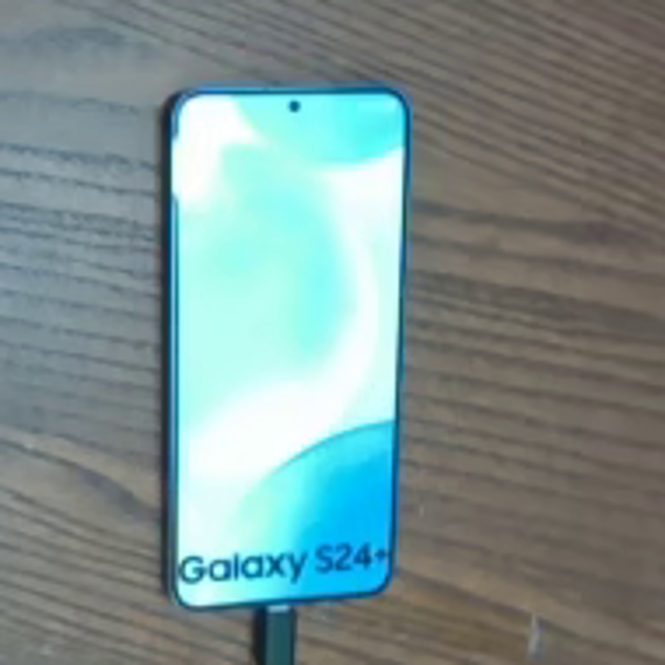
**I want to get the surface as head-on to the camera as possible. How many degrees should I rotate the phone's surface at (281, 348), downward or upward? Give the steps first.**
Normal (right, down, forward): [0.48, 0.08, -0.88]
Result: Turn it 6° upward

